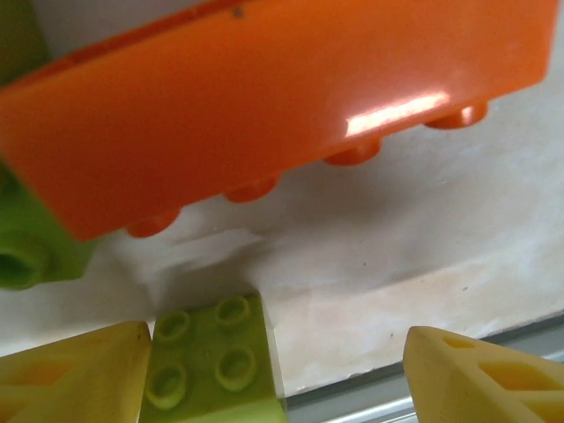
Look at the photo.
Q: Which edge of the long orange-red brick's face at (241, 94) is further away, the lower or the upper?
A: lower
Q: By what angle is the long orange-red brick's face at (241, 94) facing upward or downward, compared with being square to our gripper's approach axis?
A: down by 8°
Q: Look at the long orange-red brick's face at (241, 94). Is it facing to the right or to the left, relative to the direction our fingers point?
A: right
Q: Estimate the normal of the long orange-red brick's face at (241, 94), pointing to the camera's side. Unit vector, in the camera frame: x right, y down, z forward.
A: (0.16, 0.55, -0.82)
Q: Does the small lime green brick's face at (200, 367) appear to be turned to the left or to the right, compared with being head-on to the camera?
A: left
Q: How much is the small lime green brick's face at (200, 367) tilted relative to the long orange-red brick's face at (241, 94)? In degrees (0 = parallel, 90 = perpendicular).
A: 88°
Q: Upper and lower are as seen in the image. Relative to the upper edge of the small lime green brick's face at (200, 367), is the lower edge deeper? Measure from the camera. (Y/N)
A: N
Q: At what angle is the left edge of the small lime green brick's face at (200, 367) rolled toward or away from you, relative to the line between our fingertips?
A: away by 9°
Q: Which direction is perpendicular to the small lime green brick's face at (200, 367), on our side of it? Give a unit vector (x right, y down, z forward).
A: (-0.15, -0.79, -0.59)
